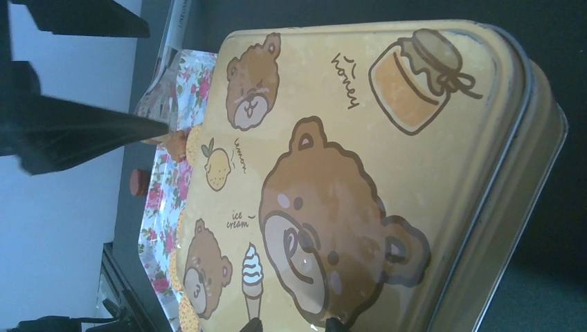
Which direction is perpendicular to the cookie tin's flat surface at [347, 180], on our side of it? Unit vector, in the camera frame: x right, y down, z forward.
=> x=-0.77, y=-0.10, z=-0.63
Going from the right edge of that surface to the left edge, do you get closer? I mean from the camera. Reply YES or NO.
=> NO
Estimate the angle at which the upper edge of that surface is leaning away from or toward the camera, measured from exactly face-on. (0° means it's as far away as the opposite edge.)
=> 5 deg away
